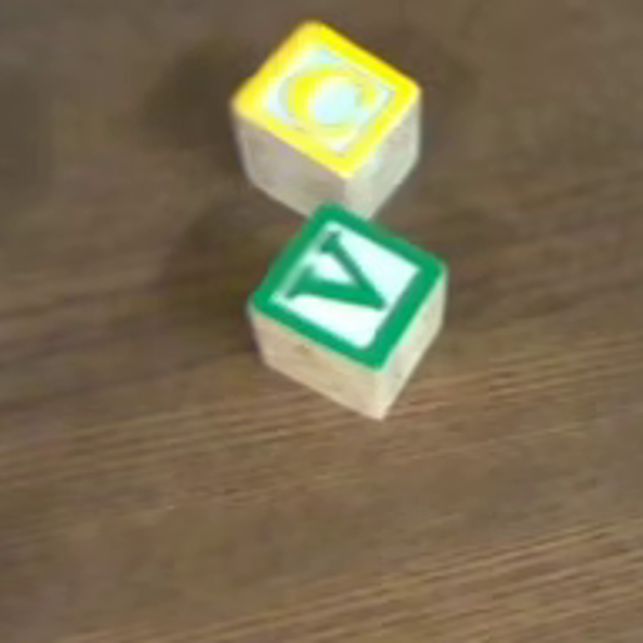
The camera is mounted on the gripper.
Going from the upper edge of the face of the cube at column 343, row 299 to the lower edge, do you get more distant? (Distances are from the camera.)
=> no
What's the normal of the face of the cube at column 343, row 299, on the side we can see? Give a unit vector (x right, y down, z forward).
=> (-0.06, -0.43, -0.90)
